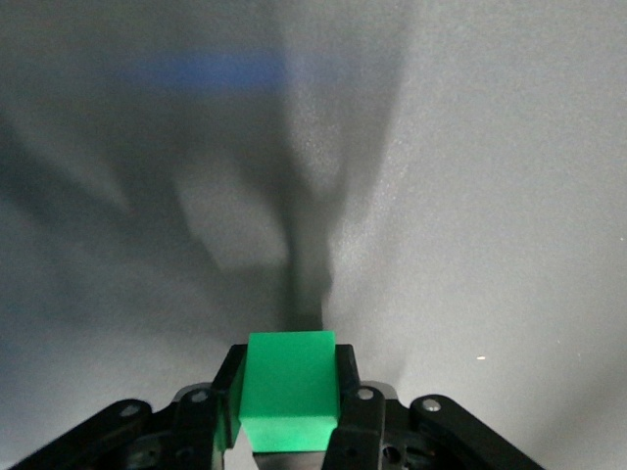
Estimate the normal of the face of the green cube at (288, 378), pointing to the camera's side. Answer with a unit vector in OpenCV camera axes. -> x=-0.07, y=-0.76, z=-0.65
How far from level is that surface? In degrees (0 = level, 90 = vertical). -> 89 degrees
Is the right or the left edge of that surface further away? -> the left edge
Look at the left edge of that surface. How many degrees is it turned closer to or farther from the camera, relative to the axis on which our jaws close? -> 3 degrees farther from the camera
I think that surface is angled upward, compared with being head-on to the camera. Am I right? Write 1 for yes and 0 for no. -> 1
